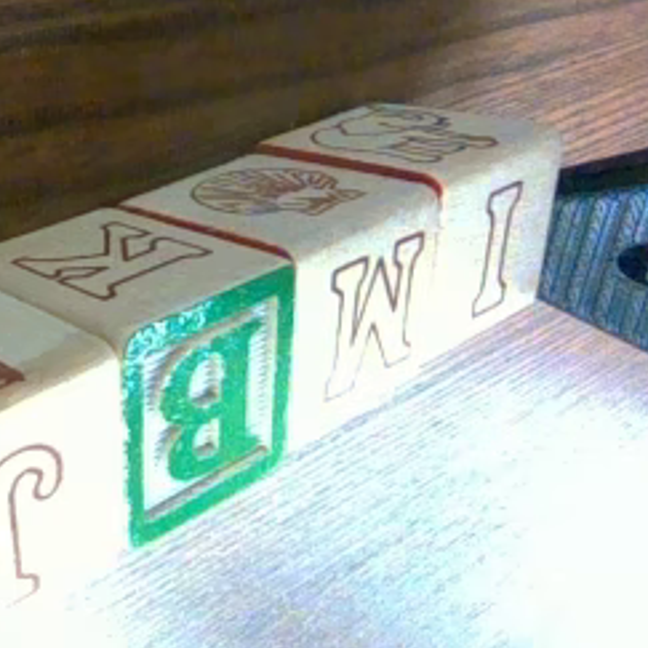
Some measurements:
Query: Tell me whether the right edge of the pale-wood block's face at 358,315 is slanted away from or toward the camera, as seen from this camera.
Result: away
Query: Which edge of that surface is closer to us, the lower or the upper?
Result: upper
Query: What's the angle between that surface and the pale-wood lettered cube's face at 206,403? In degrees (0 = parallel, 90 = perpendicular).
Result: 1°
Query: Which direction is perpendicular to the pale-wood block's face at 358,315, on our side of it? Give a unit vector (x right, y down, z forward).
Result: (0.83, 0.29, -0.48)
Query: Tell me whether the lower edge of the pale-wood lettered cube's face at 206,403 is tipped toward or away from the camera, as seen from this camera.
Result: away
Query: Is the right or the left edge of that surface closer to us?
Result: left
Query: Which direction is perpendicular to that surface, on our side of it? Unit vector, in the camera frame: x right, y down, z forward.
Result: (0.83, 0.28, -0.48)
